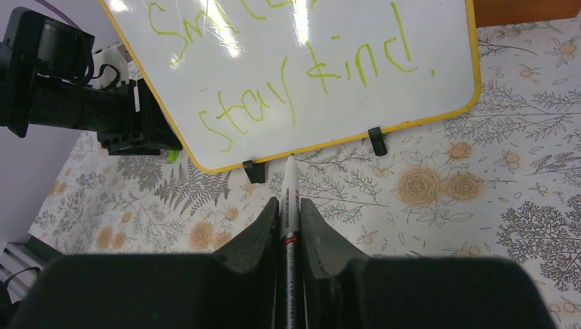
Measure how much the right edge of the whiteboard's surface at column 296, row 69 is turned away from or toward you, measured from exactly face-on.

14 deg toward me

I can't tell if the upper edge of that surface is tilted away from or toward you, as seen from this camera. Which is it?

Toward me

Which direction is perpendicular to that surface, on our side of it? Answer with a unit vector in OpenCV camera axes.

x=-0.25, y=0.50, z=-0.83

